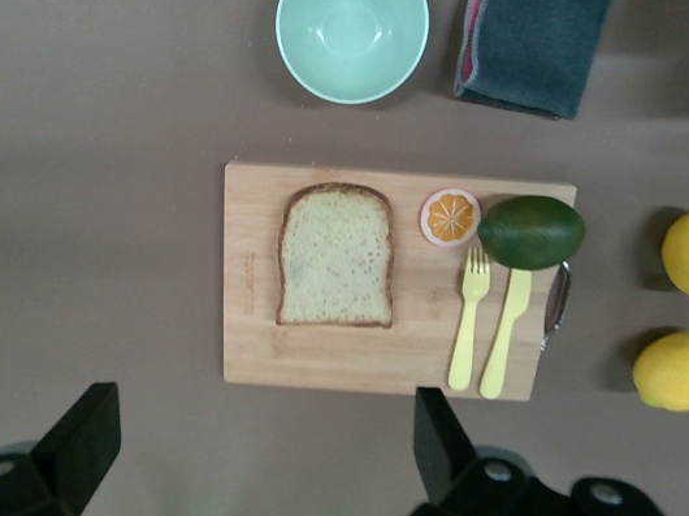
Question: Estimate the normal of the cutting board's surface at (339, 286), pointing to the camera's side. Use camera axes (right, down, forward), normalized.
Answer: [0.04, 0.39, -0.92]

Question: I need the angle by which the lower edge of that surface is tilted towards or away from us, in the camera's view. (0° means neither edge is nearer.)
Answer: 26 deg away from us.

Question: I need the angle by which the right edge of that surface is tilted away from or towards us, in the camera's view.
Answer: 2 deg away from us.

